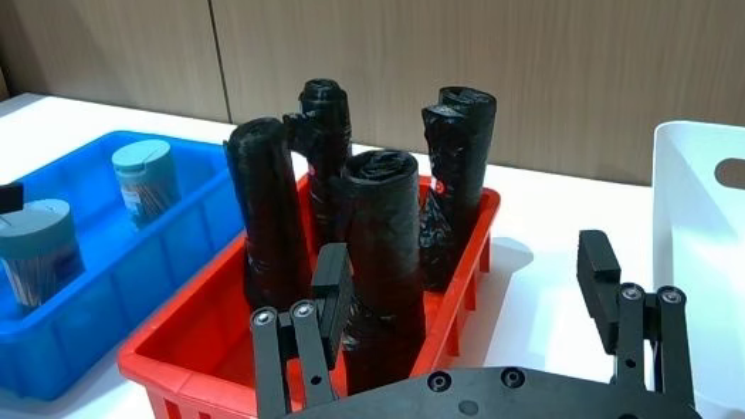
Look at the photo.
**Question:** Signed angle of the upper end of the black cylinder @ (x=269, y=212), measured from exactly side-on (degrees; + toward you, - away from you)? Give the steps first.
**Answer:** Ends: upper (x=257, y=119); lower (x=281, y=310)
Axis, lower to upper (right, down, forward): [-0.07, -0.86, -0.50]
Result: 30

